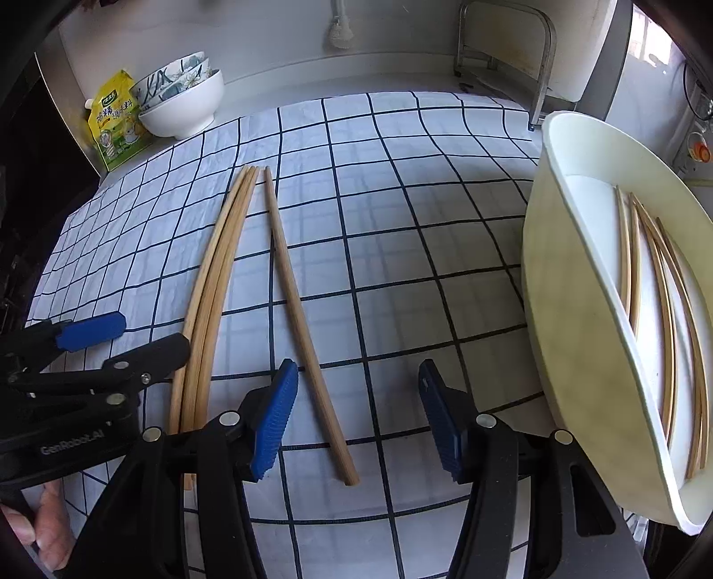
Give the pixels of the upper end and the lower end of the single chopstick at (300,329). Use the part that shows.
(264,168) and (352,486)

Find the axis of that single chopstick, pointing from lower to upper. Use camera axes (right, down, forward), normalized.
[-0.33, -0.81, 0.48]

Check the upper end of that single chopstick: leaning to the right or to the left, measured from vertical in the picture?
left

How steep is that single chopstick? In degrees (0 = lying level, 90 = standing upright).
0 degrees

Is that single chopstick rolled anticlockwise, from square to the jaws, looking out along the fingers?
yes

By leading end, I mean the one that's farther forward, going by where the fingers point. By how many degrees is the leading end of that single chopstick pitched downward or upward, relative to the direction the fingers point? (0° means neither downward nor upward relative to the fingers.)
up by 47 degrees

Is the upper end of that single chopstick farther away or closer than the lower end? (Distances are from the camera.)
farther away

